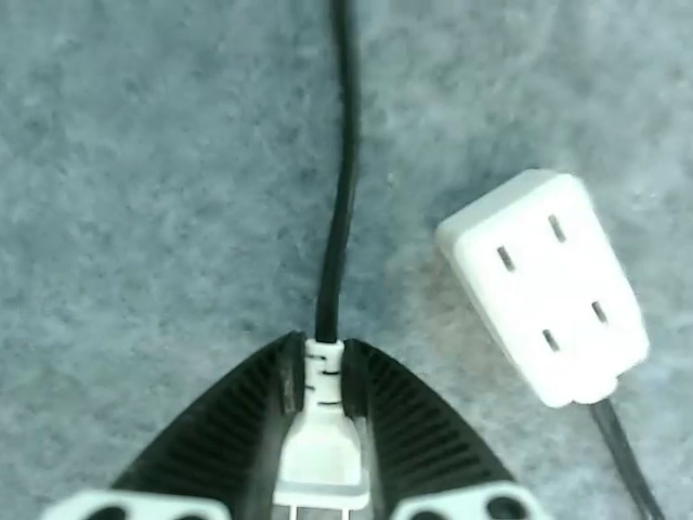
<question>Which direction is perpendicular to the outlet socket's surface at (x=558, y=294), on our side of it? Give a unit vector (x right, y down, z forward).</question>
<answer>(0.03, 0.15, -0.99)</answer>
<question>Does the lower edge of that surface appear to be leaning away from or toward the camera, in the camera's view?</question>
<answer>Away from the camera</answer>
